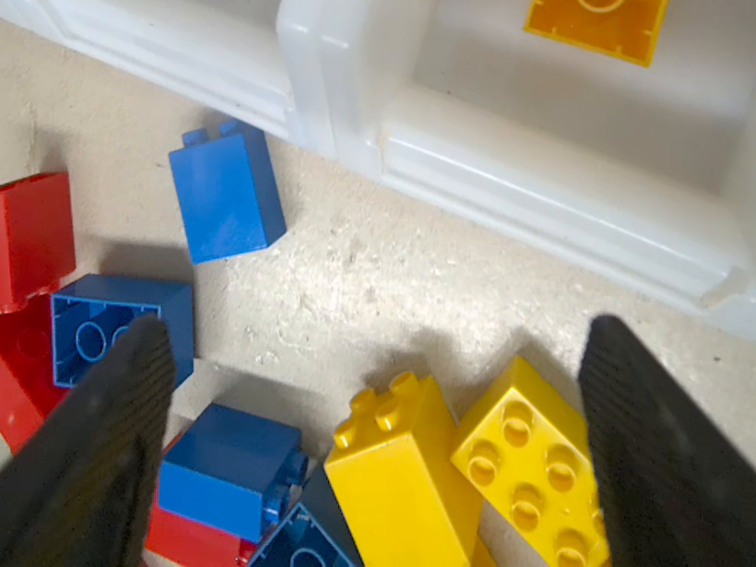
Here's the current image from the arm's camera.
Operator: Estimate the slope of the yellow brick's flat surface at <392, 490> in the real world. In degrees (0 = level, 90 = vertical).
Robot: 2°
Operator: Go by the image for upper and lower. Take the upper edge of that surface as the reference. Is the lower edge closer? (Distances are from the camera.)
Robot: no
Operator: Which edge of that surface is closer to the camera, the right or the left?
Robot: right
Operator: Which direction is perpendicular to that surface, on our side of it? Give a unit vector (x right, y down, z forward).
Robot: (-0.28, 0.34, -0.90)
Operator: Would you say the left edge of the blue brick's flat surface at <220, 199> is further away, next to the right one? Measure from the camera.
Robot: yes
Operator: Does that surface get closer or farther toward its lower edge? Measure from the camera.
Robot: farther
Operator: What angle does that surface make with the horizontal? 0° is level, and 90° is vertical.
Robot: 1°
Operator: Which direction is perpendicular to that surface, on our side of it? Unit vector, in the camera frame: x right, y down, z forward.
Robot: (-0.27, 0.37, -0.89)
